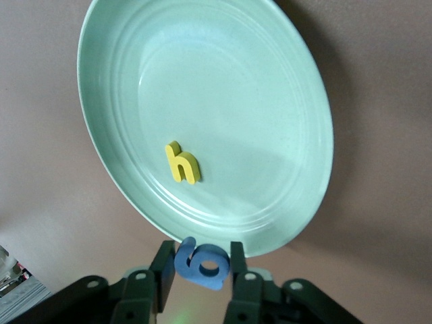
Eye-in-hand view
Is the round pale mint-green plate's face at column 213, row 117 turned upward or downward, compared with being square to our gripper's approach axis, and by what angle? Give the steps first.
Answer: Normal (right, down, forward): x=-0.52, y=0.40, z=-0.75
Fingers: x=0.01, y=-0.08, z=1.00
Result: Downward by 23 degrees
